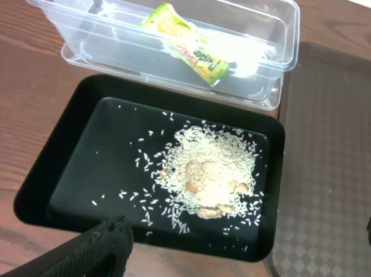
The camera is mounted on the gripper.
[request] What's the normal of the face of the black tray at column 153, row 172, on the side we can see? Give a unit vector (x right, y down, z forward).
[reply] (-0.01, -0.39, -0.92)
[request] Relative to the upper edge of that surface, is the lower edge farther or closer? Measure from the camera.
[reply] closer
